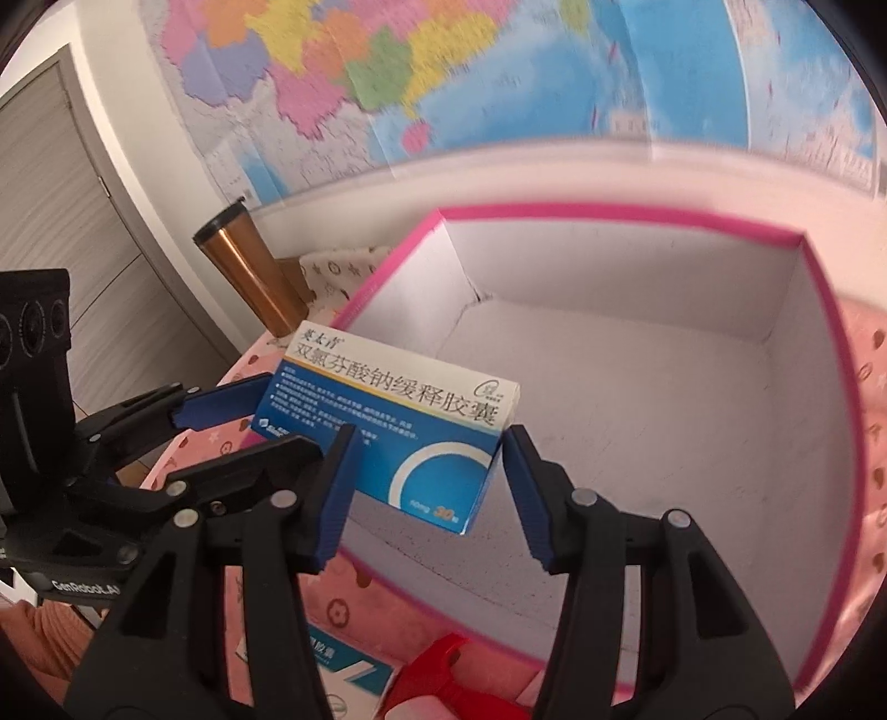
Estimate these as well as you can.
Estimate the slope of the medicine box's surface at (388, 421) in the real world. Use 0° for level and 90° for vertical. 20°
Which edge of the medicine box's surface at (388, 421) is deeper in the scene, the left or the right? the left edge
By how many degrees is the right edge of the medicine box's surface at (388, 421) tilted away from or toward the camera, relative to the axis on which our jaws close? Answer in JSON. {"direction": "toward", "degrees": 15}
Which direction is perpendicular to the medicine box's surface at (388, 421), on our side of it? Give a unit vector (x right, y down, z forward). x=-0.22, y=-0.37, z=-0.90
